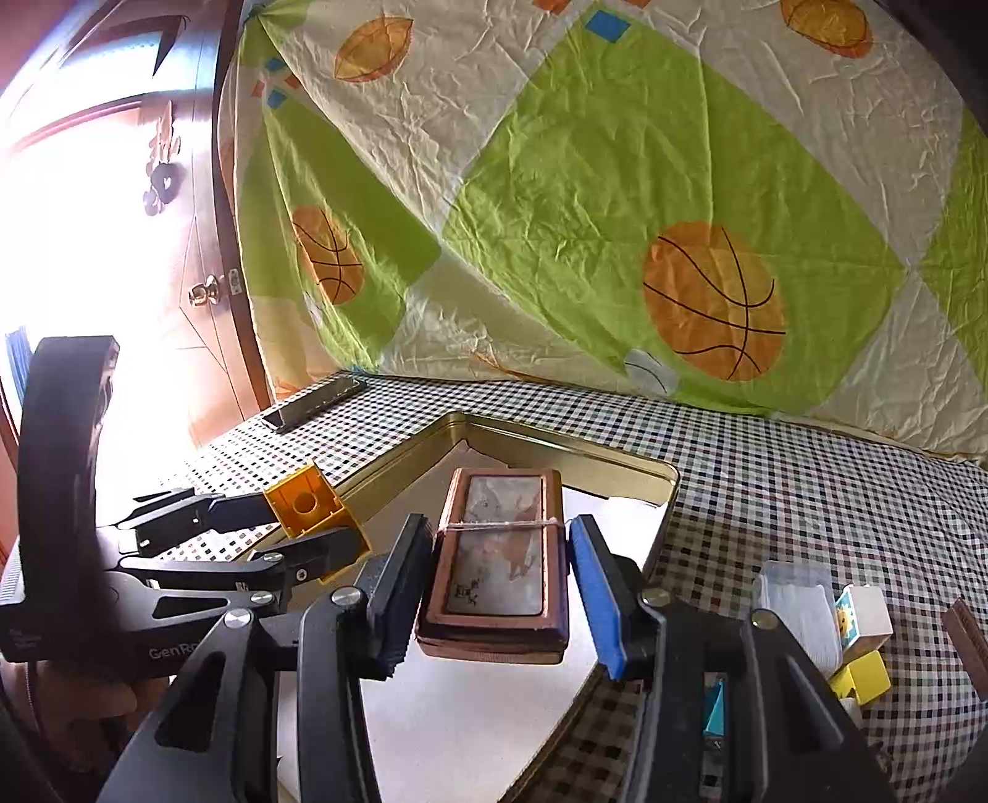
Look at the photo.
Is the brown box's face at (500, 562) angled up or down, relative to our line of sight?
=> Up.
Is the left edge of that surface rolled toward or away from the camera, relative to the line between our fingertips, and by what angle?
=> Away from the camera by 4 deg.
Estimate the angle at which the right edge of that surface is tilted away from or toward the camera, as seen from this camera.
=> Toward the camera by 4 deg.
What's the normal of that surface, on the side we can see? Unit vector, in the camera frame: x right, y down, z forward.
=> [-0.06, -0.86, -0.50]
